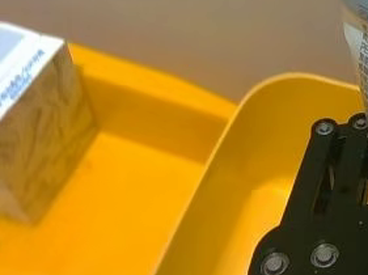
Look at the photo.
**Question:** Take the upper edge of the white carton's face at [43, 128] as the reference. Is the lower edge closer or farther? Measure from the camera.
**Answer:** farther

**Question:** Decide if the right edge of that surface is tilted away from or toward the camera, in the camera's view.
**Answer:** away

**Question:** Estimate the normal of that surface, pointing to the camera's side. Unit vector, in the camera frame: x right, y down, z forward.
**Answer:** (0.93, 0.29, -0.24)

